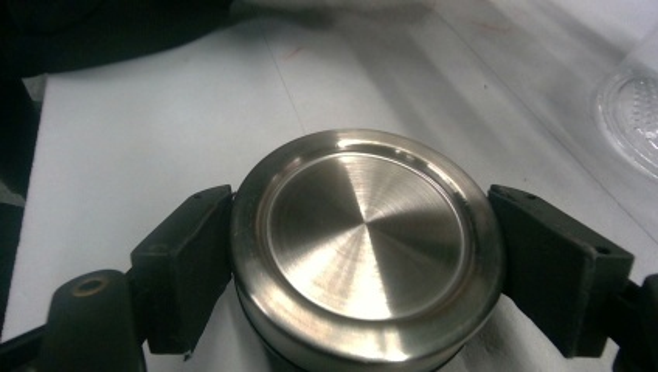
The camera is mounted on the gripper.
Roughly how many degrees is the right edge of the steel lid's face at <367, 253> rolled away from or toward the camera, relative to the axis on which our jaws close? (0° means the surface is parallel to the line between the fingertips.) Away by 1 deg
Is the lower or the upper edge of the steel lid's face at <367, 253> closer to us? Lower
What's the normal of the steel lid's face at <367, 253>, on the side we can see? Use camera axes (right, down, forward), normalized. (0.03, -0.61, -0.79)
